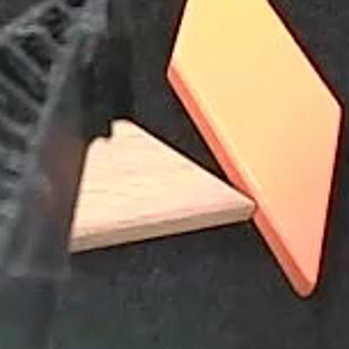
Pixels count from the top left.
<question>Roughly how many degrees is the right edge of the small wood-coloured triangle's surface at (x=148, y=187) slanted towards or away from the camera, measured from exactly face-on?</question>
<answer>Away by 3°.</answer>
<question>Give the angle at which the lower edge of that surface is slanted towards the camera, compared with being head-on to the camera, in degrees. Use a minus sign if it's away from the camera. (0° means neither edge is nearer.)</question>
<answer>21</answer>
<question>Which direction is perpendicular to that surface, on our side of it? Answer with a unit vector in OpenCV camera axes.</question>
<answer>x=0.07, y=-0.37, z=-0.93</answer>
